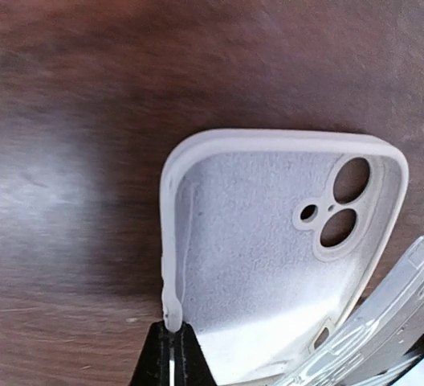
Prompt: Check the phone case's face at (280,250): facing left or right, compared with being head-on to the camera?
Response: Right.

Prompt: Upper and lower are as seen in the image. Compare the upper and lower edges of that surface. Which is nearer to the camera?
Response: The upper edge.

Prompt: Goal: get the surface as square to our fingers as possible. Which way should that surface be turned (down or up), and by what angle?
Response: Turn it up by 2°.

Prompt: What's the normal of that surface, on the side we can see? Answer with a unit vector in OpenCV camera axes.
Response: (0.17, 0.44, -0.88)

